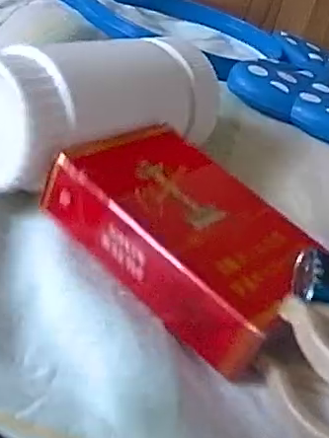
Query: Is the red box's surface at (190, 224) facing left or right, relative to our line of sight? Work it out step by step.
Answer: Normal (right, down, forward): (0.23, -0.76, -0.61)
Result: Right
